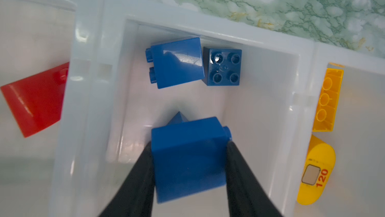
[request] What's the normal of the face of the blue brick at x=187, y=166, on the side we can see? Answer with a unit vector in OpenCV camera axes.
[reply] [0.21, 0.44, -0.87]
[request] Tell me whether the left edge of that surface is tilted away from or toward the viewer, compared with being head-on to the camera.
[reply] Toward.
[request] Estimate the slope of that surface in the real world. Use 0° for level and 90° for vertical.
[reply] 4 deg.
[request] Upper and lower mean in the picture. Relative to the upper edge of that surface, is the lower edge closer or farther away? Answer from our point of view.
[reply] Farther away.
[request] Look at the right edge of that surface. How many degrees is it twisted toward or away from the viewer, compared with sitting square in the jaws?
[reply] 10 deg away.
